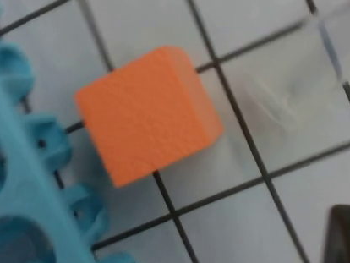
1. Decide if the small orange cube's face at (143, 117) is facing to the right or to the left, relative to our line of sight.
To the left.
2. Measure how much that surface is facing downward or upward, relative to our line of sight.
2° downward.
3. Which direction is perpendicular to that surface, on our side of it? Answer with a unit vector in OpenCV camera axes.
(-0.24, 0.07, -0.97)
